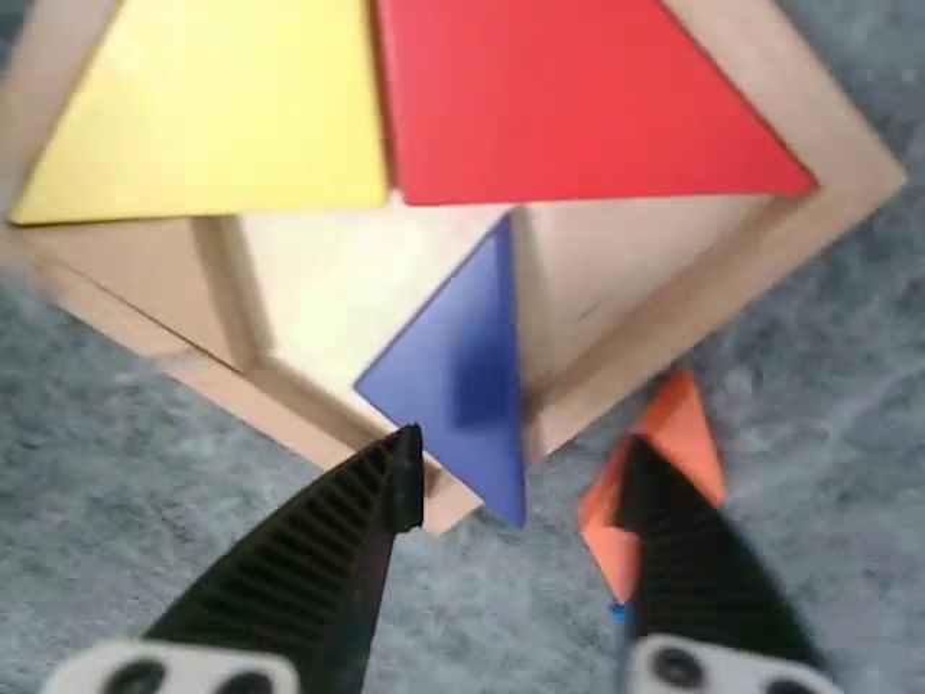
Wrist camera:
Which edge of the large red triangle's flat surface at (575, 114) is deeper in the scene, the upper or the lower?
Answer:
The lower edge
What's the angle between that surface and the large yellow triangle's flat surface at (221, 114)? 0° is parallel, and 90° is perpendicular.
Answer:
1°
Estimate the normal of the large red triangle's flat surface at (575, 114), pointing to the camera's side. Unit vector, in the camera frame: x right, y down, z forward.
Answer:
(-0.05, 0.52, -0.85)
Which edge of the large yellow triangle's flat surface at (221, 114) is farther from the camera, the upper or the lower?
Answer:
The lower edge
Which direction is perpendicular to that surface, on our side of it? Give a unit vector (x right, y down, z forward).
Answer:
(-0.06, 0.52, -0.85)
